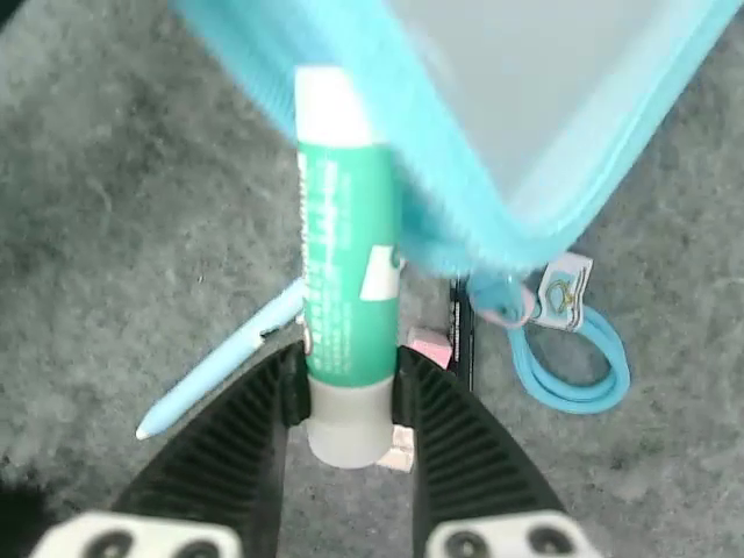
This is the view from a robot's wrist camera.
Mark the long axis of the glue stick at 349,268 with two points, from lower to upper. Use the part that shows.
357,467 and 341,66
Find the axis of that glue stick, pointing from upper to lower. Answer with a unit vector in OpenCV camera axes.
(0.02, 0.90, 0.44)
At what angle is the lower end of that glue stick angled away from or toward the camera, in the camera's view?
29 degrees away from the camera
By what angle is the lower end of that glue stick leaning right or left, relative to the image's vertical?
2 degrees right
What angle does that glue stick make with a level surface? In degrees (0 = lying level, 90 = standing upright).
9 degrees
